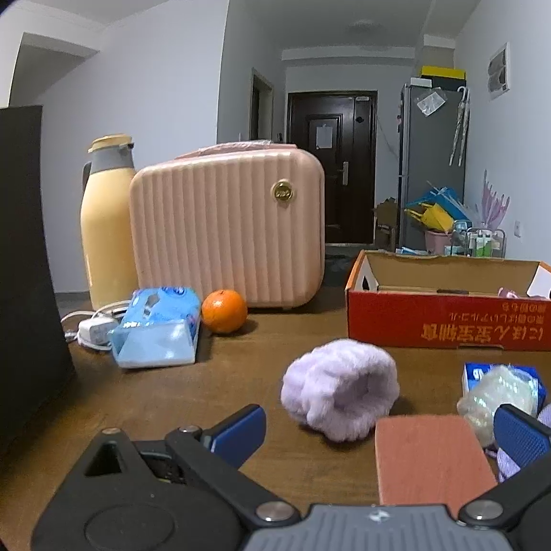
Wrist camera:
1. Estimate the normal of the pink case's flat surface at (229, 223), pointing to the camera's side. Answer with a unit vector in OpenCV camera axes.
x=-0.19, y=0.27, z=-0.94
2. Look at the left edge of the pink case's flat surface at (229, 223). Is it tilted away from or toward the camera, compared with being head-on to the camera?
away from the camera
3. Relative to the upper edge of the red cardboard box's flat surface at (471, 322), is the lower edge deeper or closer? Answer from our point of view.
deeper
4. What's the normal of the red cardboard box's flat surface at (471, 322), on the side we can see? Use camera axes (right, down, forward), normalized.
x=-0.30, y=0.31, z=-0.90
